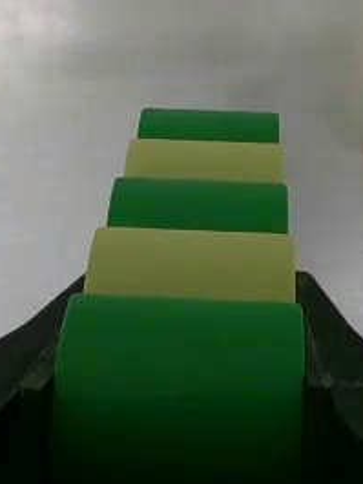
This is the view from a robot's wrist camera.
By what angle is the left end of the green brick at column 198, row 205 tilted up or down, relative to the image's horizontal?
3° up
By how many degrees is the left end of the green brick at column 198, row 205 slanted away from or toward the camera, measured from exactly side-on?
3° toward
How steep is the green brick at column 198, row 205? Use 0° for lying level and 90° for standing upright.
5°
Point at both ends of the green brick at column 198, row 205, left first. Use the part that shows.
column 107, row 200 and column 288, row 210
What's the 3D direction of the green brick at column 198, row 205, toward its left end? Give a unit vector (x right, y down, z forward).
[-1.00, -0.05, -0.03]
